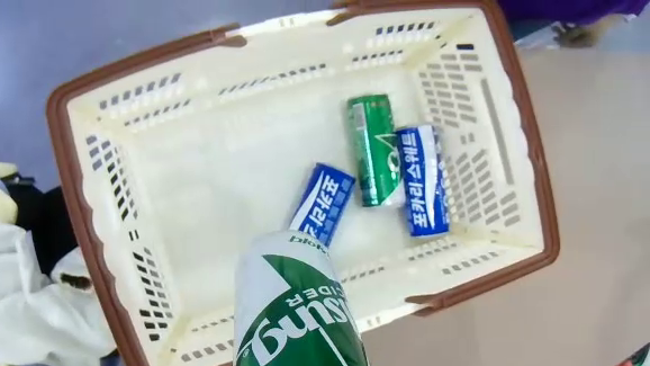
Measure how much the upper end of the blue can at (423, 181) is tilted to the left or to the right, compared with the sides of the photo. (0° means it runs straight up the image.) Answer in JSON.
{"direction": "left", "degrees": 8}
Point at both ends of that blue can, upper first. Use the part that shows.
(414, 126) and (429, 235)
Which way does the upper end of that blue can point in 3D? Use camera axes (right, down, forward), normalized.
(-0.15, -0.99, 0.01)
